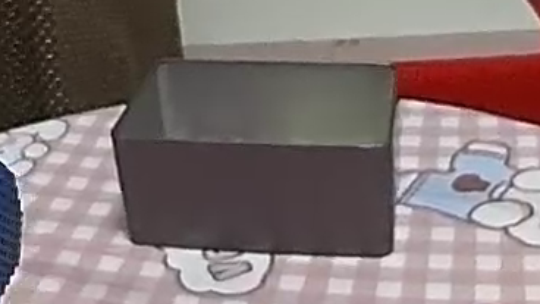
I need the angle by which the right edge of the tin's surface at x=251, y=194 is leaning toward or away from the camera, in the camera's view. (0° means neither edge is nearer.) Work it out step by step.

Normal (right, down, forward): (-0.16, 0.51, -0.85)
Result: Toward by 12°.

